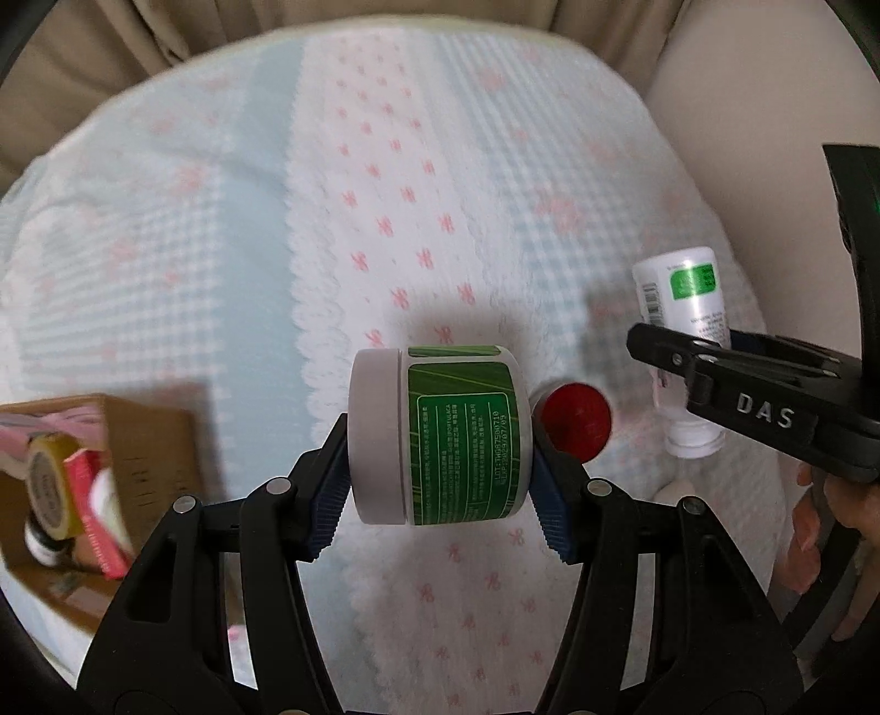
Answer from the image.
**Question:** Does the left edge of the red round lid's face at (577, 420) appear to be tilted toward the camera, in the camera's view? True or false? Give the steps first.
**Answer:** Normal (right, down, forward): x=0.11, y=-0.18, z=-0.98
Result: true

